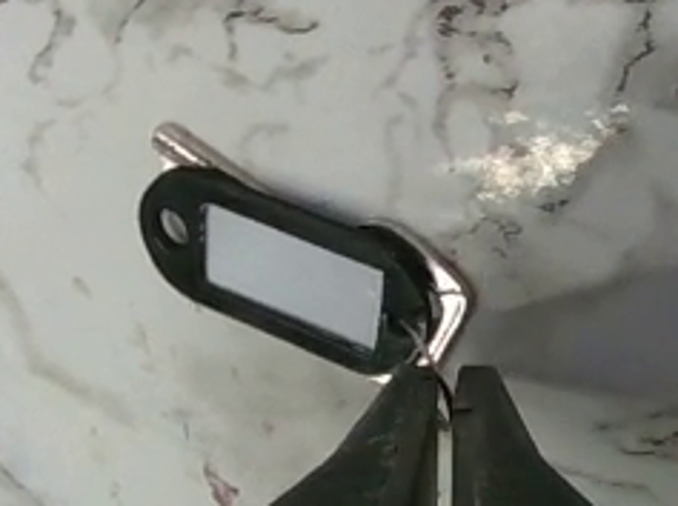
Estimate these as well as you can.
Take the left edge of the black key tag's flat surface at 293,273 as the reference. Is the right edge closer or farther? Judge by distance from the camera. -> closer
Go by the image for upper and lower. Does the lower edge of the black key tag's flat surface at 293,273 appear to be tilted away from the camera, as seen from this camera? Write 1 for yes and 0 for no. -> 1
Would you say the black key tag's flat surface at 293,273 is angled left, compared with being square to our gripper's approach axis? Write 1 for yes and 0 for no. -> 1
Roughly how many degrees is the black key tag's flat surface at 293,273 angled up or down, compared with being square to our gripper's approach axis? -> up by 20°
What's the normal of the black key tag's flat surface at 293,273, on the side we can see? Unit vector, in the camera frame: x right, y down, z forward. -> (-0.55, 0.45, -0.70)
